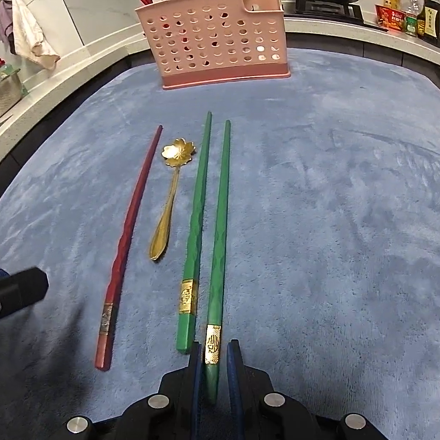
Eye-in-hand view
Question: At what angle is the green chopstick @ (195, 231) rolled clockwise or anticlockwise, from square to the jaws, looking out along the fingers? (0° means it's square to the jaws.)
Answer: 3 degrees clockwise

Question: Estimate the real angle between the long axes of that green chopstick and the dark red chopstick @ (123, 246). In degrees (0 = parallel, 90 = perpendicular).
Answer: 1 degree

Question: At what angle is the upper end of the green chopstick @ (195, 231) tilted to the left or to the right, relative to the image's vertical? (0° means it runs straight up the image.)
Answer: 6 degrees right

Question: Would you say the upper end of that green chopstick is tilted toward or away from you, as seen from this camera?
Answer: Away

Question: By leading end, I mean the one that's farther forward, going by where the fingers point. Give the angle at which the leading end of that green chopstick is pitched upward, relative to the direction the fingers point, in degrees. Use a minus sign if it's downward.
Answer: 48

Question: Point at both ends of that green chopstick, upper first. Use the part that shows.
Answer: (210, 111) and (183, 353)

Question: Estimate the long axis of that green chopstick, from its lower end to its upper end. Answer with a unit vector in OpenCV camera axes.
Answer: x=0.03, y=-0.75, z=0.66

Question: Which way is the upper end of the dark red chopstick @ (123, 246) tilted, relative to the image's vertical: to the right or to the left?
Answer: Right

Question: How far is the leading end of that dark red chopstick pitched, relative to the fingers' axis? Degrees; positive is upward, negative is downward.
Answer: 49

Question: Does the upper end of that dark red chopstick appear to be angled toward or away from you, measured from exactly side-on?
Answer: Away

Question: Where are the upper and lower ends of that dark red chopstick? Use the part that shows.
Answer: (161, 125) and (101, 370)

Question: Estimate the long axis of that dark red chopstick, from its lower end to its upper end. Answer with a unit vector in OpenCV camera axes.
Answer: x=0.01, y=-0.76, z=0.65

